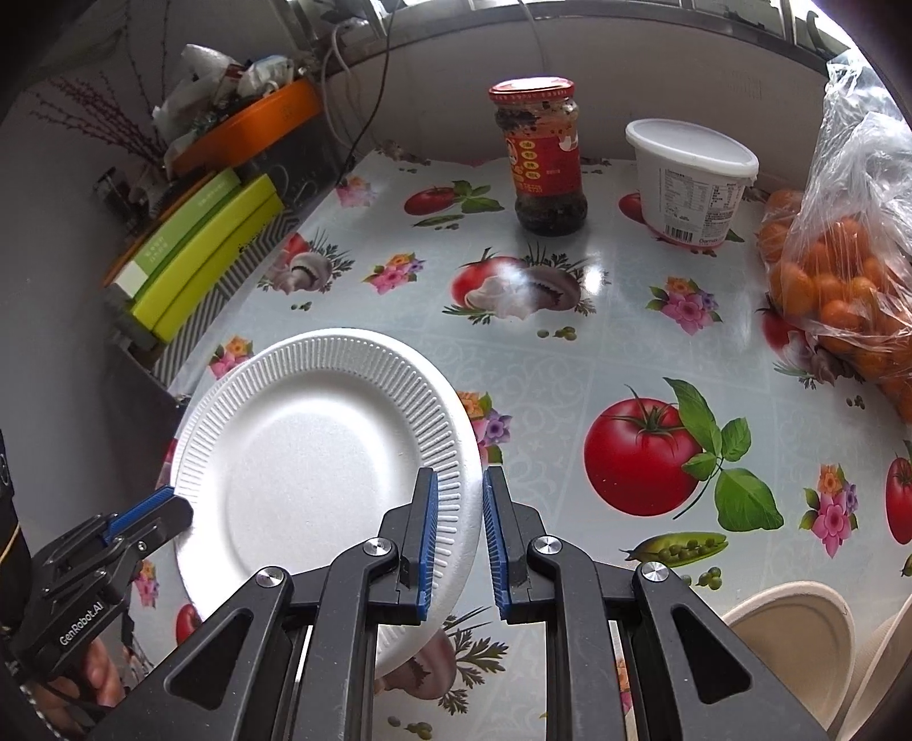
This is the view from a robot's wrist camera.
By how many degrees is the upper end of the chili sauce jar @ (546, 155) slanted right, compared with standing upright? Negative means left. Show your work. Ends: upper (531, 77); lower (557, 236)
Axis, lower to upper (right, down, forward): x=-0.26, y=-0.57, z=-0.78
Up: x=-0.27, y=-0.55, z=-0.79
Result: 0
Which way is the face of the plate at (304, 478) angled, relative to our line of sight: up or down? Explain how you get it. Normal (right, down, forward): x=-0.21, y=-0.49, z=-0.84
Result: up
